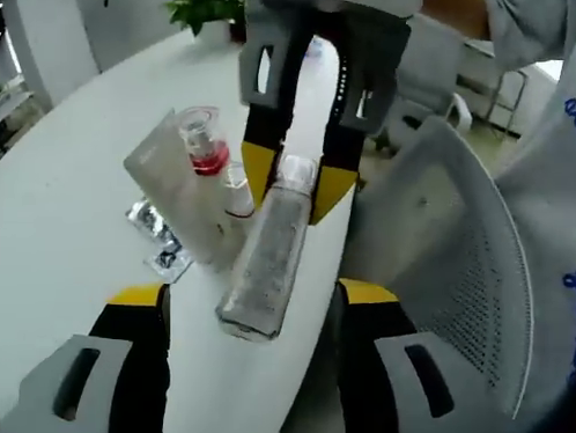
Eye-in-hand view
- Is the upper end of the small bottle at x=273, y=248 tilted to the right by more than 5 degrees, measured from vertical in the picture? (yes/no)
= Yes.
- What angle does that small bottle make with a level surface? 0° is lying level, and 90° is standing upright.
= 8 degrees.
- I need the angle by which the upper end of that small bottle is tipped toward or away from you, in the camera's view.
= Away by 40 degrees.
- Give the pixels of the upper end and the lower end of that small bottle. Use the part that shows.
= x=302, y=157 and x=240, y=337
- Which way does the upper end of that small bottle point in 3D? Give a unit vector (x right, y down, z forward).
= [0.22, -0.71, 0.67]
